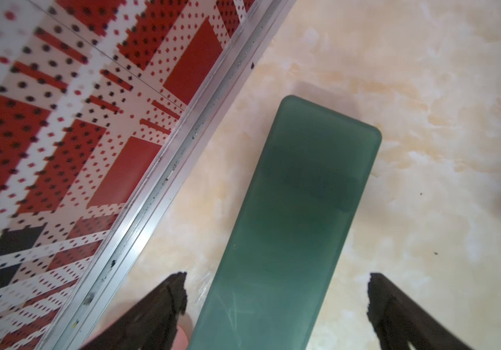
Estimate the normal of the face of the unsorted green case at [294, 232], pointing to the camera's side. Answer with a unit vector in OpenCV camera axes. [-0.15, -0.03, -0.99]
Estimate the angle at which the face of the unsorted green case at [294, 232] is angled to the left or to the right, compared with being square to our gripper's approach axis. to the left by 2°
